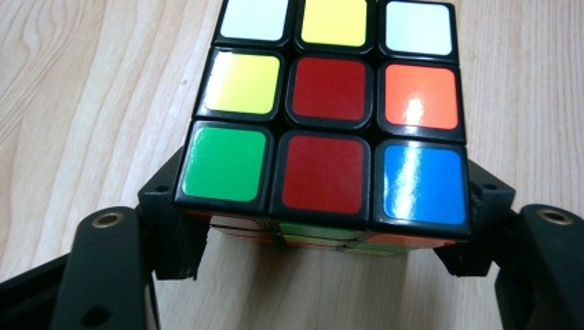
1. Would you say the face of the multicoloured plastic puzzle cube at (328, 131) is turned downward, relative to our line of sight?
No.
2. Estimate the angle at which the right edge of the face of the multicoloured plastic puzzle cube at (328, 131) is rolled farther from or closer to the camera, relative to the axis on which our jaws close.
Closer to the camera by 2 degrees.
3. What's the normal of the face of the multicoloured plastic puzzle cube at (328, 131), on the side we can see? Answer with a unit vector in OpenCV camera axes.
(-0.04, -0.30, -0.95)
